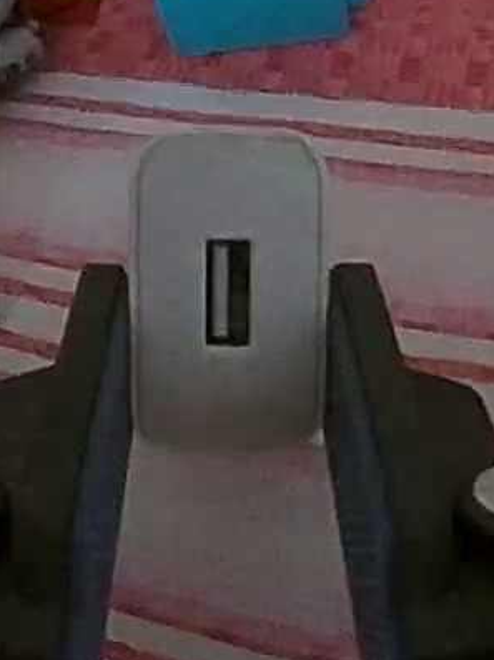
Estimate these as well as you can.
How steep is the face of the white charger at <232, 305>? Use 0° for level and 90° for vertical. 40°
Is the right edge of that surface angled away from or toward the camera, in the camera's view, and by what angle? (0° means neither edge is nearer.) 1° toward
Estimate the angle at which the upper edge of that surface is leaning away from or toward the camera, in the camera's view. 6° toward
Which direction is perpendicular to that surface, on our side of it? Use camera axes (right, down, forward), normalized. [-0.01, 0.13, -0.99]
